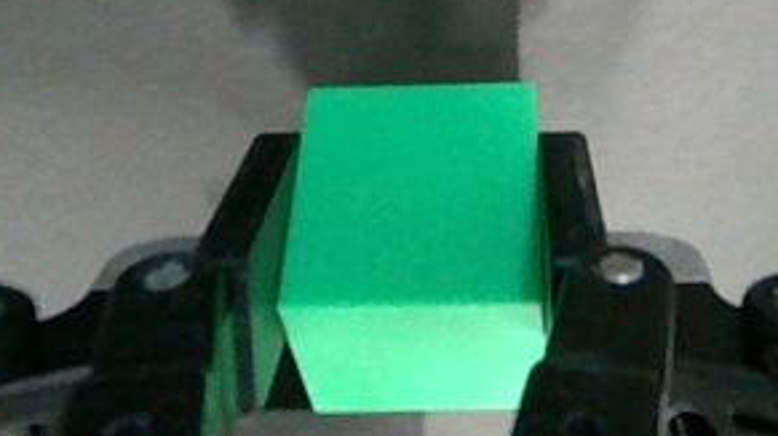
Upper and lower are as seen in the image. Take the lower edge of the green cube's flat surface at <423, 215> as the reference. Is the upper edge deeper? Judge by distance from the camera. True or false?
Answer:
True
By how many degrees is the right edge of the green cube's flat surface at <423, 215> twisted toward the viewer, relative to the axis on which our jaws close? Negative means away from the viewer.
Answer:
0
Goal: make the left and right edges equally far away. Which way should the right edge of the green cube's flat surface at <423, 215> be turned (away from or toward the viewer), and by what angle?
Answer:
Turn it away from the viewer by 4 degrees
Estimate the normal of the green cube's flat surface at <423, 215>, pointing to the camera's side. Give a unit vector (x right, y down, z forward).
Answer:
[-0.09, -0.48, -0.88]
